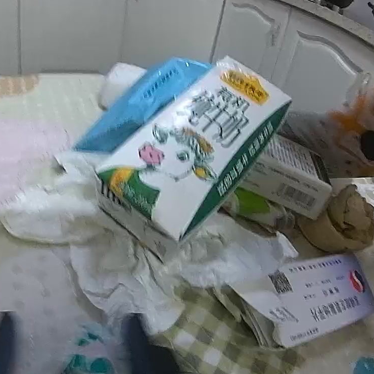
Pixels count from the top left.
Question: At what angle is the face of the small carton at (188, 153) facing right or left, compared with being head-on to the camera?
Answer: Right by 13°.

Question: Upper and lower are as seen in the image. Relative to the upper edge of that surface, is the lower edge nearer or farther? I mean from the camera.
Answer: Nearer.

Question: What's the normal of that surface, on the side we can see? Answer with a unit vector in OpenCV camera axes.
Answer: x=0.19, y=-0.46, z=-0.87

